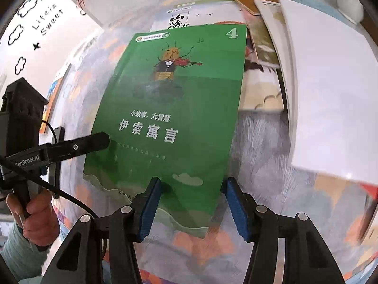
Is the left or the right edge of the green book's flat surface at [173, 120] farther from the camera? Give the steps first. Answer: Normal (right, down, forward): x=-0.27, y=-0.14, z=-0.95
Result: Left
